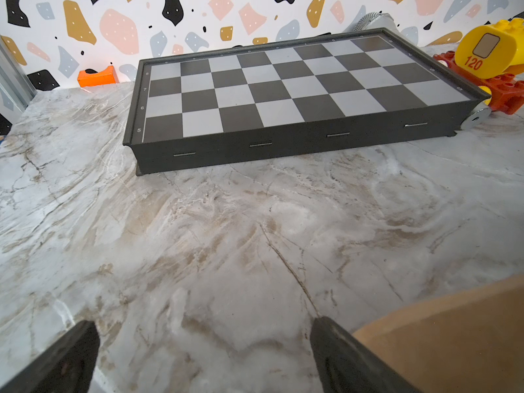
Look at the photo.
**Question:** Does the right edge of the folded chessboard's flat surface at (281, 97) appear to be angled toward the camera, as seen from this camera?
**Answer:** No

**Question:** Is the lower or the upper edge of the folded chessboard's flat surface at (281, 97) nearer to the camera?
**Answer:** The lower edge

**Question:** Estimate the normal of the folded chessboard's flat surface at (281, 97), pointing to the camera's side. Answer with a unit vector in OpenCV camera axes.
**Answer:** x=0.14, y=-0.62, z=-0.77

